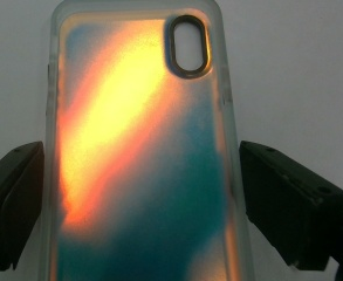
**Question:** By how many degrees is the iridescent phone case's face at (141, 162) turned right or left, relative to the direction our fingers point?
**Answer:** 1 deg left

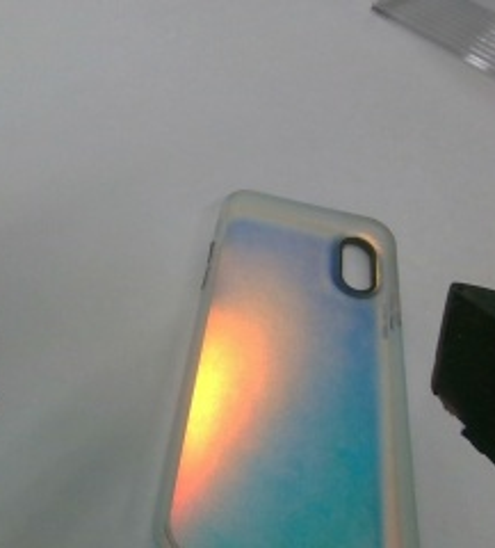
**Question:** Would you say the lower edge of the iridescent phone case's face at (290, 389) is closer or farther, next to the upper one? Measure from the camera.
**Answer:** Closer

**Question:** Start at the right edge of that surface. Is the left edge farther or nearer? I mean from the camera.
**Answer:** Nearer

